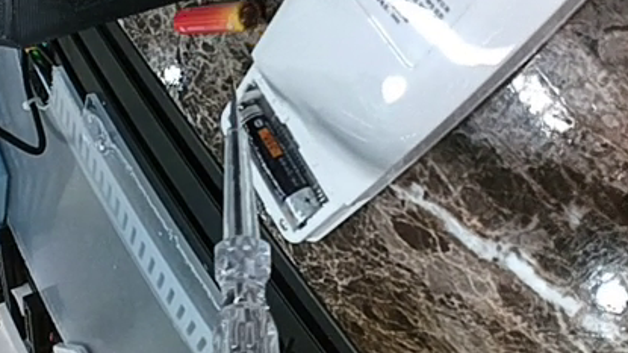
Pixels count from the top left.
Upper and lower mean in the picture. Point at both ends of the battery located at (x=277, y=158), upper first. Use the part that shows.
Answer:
(x=244, y=96) and (x=311, y=221)
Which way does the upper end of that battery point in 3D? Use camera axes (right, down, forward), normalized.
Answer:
[-0.47, -0.87, 0.16]
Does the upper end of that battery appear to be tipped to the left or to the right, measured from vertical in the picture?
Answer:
To the left
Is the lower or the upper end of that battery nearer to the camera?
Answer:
The lower end
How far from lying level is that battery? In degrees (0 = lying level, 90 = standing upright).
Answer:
3°
